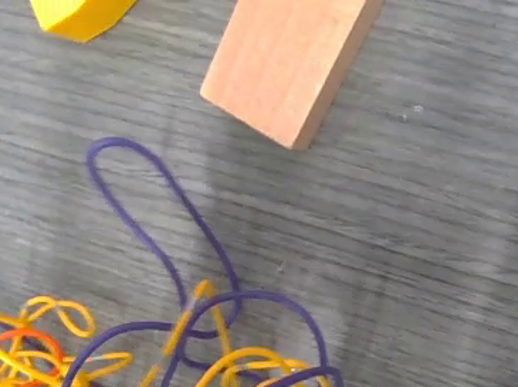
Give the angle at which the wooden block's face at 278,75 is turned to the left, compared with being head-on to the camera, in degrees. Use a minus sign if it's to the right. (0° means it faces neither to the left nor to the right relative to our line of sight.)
19

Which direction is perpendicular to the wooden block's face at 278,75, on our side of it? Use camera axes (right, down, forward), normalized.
x=-0.36, y=0.05, z=-0.93

